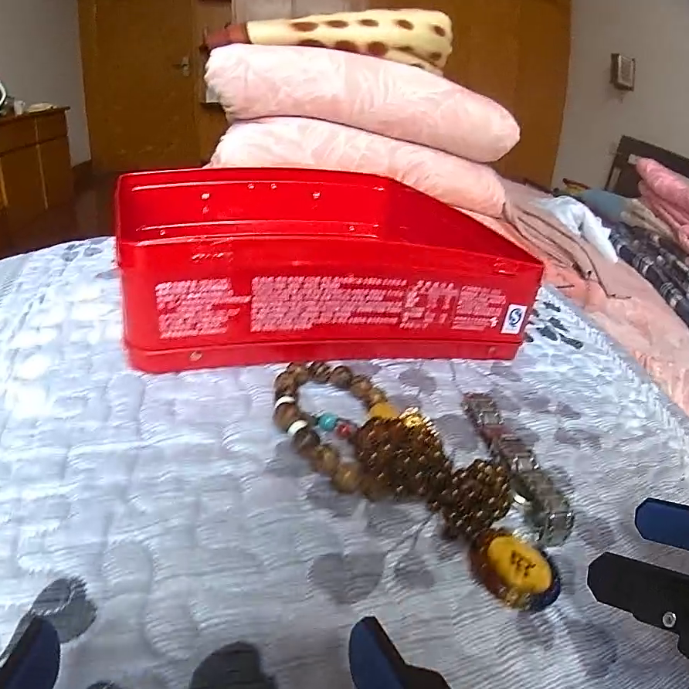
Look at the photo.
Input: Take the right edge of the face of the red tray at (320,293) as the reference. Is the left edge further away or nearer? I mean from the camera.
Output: Nearer
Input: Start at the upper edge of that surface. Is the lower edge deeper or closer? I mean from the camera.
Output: Deeper
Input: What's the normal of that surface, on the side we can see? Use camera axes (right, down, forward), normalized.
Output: x=0.36, y=0.50, z=-0.79
